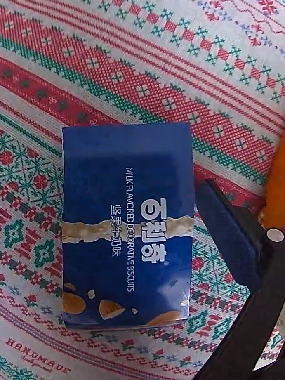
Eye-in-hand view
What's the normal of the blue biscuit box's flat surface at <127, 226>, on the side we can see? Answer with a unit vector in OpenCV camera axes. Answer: x=0.11, y=0.01, z=-0.99
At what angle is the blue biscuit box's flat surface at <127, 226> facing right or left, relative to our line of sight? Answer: 3° right.
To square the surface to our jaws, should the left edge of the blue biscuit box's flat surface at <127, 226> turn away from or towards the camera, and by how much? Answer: Turn it 4° towards the camera.
